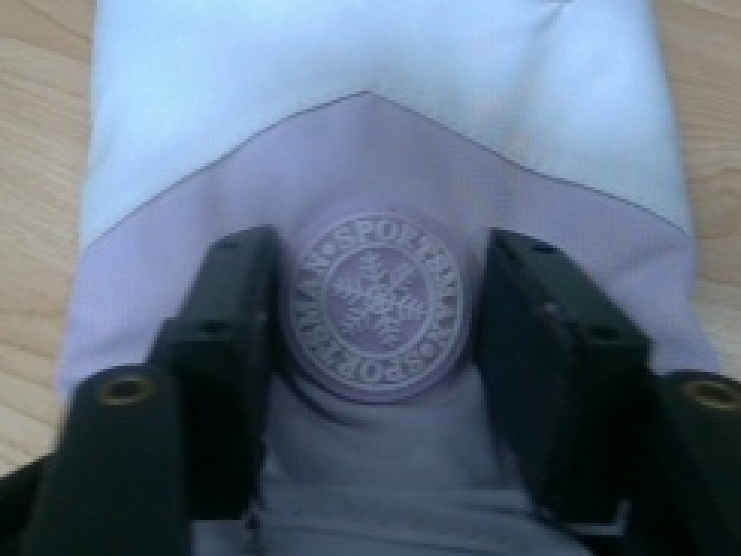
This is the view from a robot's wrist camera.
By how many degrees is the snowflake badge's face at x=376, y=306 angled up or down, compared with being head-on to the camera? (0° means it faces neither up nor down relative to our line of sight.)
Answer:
4° up
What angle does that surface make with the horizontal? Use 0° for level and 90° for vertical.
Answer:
17°
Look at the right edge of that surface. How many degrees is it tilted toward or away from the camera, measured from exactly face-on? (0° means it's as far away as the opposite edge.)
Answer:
4° away
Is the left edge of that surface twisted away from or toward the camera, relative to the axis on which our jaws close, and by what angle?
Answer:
2° away
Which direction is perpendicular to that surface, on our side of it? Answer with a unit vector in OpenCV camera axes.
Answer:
[0.06, -0.11, -0.99]
